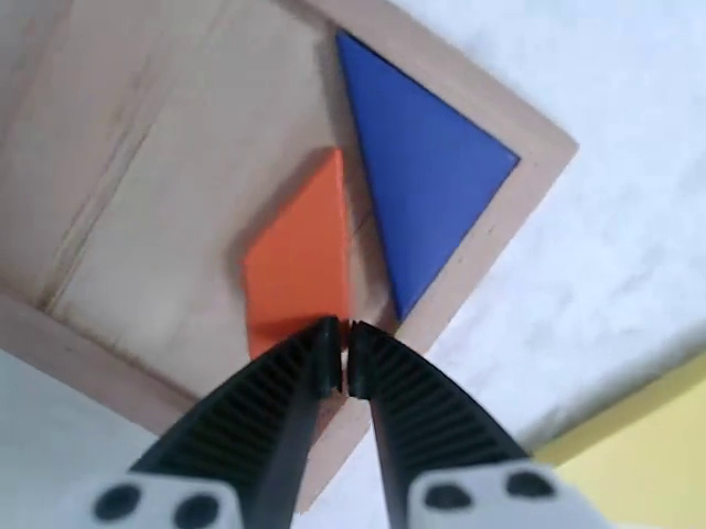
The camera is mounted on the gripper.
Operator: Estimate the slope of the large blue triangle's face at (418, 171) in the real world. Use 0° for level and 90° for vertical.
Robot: 2 degrees
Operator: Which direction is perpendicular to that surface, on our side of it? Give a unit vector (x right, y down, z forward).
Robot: (0.00, 0.24, -0.97)
